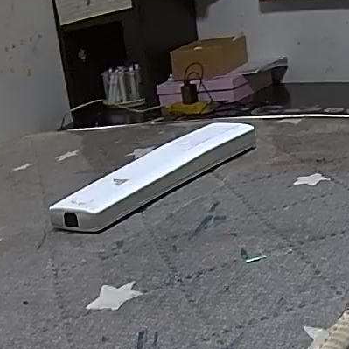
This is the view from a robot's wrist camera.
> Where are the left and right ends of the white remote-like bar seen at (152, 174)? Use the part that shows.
(55, 228) and (252, 125)
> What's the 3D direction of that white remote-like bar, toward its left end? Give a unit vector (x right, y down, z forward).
x=-0.66, y=0.34, z=-0.67
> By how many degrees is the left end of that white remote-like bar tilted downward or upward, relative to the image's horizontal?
Down by 28°
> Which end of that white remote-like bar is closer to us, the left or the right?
Left
